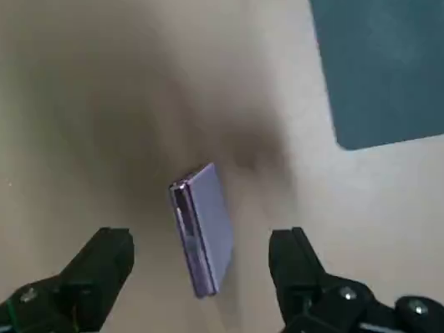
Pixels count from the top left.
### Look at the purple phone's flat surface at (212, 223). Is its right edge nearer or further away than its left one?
Further away.

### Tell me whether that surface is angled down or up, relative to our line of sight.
Up.

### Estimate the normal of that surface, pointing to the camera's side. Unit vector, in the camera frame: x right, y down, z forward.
x=0.95, y=-0.24, z=-0.18

